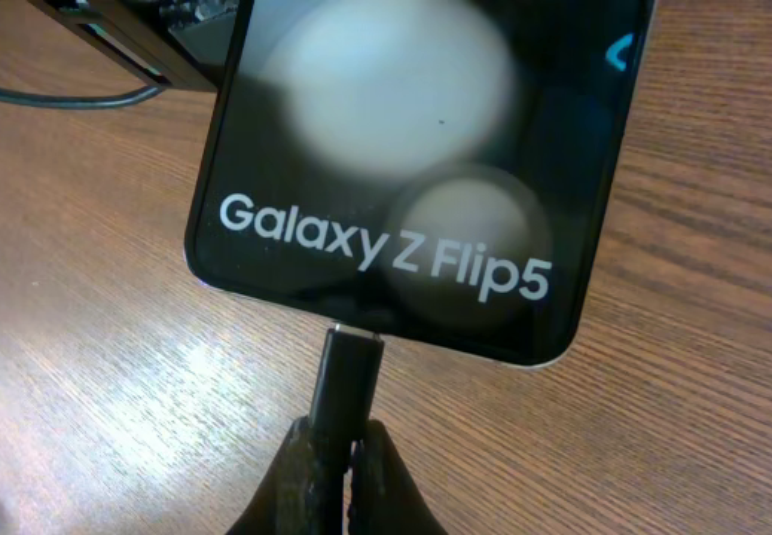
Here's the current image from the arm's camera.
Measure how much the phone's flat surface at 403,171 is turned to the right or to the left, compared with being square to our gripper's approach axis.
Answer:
Left by 12°
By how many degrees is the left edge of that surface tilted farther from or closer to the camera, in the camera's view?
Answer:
Farther by 5°
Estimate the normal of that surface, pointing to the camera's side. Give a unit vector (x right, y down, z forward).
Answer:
(-0.11, -0.01, -0.99)
